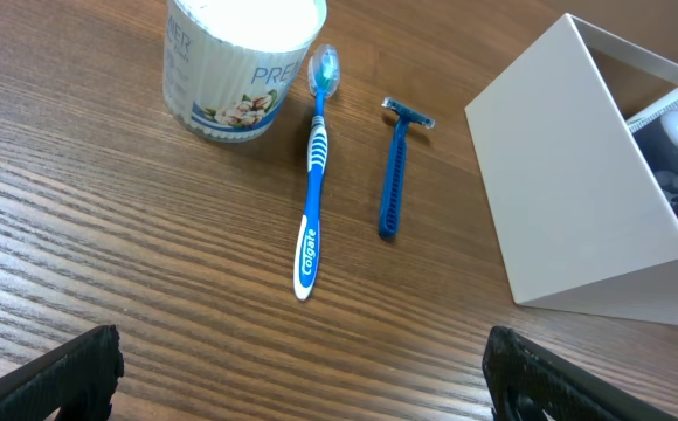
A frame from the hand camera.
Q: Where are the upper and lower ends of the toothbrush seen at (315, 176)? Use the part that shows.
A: (326, 44) and (304, 300)
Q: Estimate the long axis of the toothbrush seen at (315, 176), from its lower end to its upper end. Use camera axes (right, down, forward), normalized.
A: (0.04, -0.87, 0.50)
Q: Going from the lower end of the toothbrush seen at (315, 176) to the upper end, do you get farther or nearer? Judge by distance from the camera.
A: farther
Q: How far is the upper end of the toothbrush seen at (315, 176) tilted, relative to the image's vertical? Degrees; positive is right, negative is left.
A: 5
